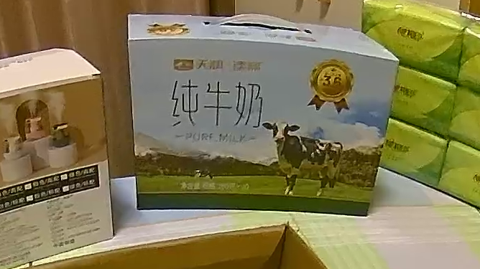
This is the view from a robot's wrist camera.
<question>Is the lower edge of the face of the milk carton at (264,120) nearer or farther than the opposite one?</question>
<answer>Farther.</answer>
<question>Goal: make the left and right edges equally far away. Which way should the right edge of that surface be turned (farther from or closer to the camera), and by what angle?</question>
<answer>Turn it closer to the camera by 12 degrees.</answer>
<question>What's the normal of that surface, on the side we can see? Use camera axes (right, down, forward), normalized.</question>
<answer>(0.16, 0.37, -0.91)</answer>
